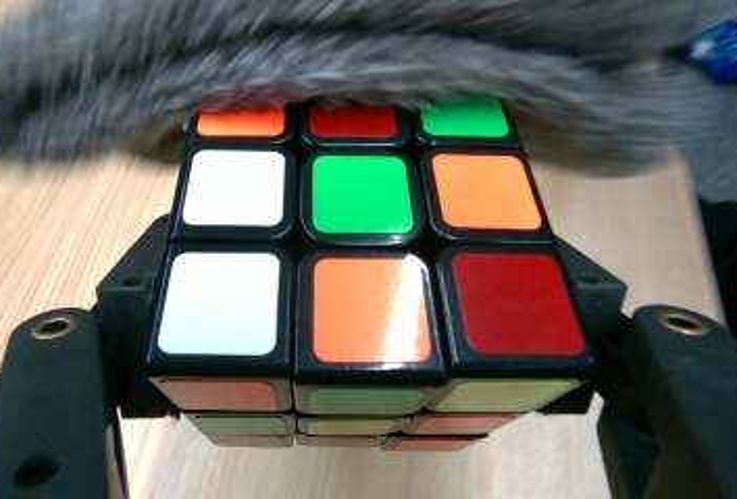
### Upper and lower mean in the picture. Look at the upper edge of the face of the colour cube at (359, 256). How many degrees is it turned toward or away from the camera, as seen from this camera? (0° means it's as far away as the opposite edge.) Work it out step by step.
Normal (right, down, forward): [0.10, -0.48, -0.87]
Result: 28 degrees away from the camera

